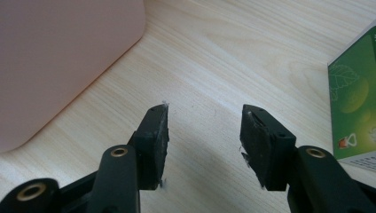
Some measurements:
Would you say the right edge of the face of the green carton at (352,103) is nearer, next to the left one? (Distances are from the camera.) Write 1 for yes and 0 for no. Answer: 1
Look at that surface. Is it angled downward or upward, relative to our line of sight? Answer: Upward
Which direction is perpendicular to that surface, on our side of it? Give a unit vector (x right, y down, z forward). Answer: x=-0.97, y=-0.25, z=0.08
